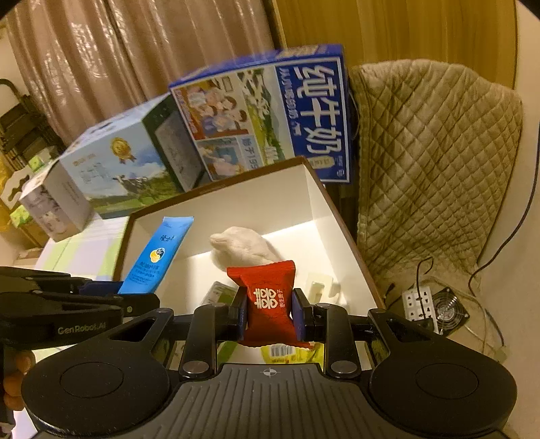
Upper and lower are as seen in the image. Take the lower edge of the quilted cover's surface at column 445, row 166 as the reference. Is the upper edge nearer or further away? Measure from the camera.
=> Nearer.
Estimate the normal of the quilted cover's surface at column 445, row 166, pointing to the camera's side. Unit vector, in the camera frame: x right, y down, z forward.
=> (-0.09, 0.63, -0.77)
